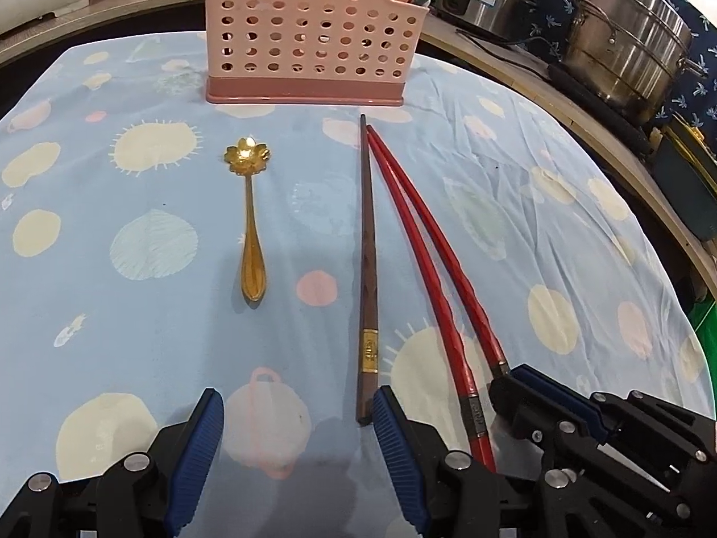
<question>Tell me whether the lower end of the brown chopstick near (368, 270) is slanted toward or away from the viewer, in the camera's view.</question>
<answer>toward</answer>
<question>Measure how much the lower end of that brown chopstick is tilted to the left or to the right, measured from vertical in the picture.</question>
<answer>1 degree right</answer>
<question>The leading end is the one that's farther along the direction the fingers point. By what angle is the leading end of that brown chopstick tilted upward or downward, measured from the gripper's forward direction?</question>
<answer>41 degrees up</answer>
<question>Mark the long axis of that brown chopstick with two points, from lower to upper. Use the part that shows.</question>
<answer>(365, 425) and (361, 115)</answer>
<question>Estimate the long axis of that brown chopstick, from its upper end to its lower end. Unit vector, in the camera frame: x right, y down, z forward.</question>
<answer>[-0.01, 0.77, -0.64]</answer>
